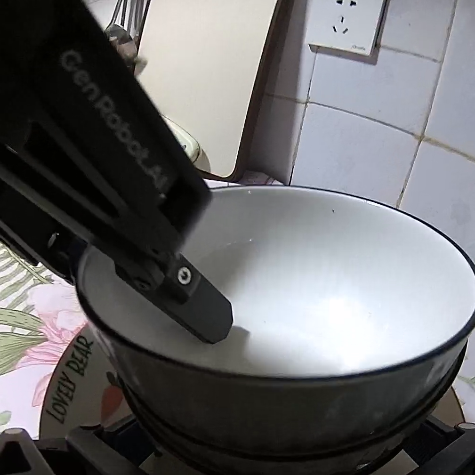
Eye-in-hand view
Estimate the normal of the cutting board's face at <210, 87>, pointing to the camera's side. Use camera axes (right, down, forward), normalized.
(-0.62, 0.19, -0.76)

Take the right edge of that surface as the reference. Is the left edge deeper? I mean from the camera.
Yes.

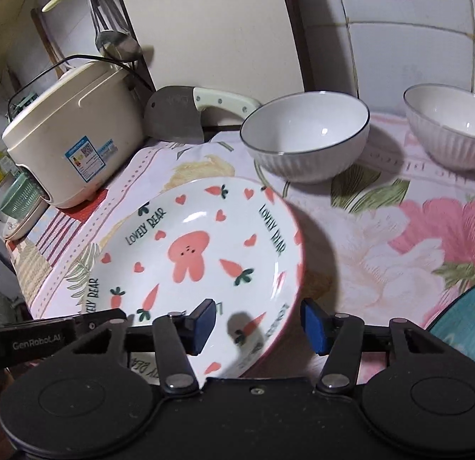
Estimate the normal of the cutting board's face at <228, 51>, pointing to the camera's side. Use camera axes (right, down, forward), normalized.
(-0.55, 0.64, -0.53)

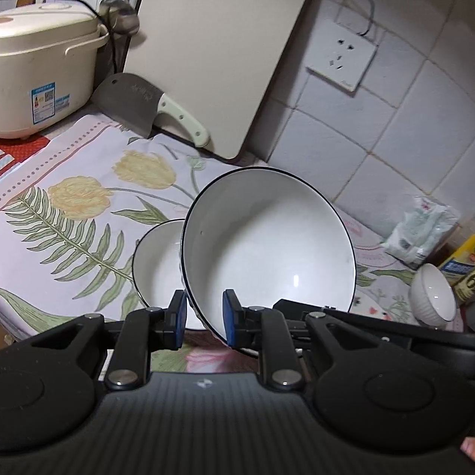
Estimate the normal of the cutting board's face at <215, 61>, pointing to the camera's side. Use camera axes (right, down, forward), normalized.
(-0.30, 0.54, -0.78)

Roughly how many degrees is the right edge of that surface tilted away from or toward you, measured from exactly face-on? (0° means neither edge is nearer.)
21° toward.

